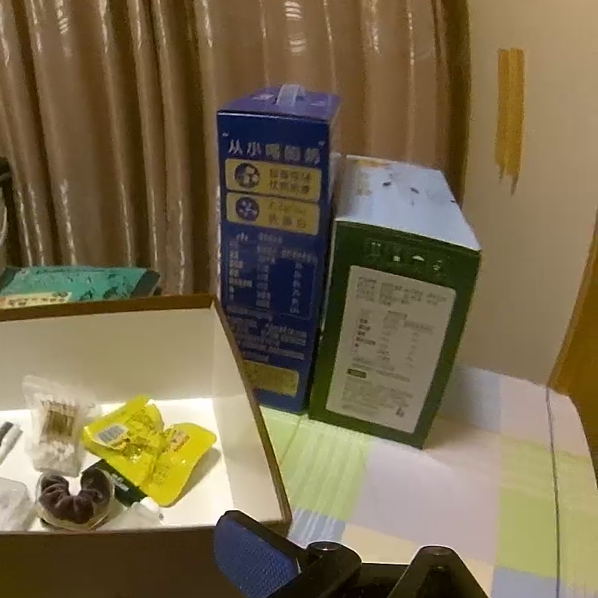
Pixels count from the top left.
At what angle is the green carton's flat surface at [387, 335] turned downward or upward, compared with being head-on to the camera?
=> 30 degrees down.
